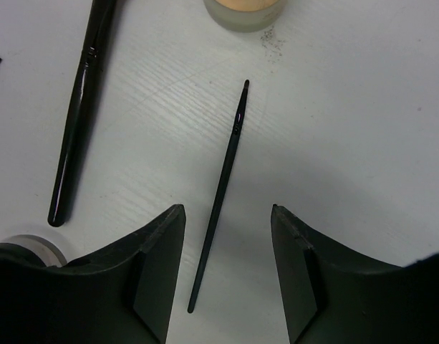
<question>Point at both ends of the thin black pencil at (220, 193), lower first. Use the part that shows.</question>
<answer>(189, 312) and (249, 80)</answer>
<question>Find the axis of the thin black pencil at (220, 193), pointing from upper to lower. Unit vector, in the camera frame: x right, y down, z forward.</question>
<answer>[-0.25, 0.96, 0.09]</answer>
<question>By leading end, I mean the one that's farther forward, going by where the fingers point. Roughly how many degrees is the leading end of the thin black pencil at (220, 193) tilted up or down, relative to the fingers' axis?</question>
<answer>Up by 46 degrees.</answer>
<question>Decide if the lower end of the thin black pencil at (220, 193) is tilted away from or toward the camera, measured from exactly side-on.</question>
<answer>Away.</answer>
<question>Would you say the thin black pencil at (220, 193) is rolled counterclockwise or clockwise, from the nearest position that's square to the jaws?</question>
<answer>Clockwise.</answer>
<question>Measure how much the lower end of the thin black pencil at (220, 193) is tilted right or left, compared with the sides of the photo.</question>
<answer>Left by 14 degrees.</answer>
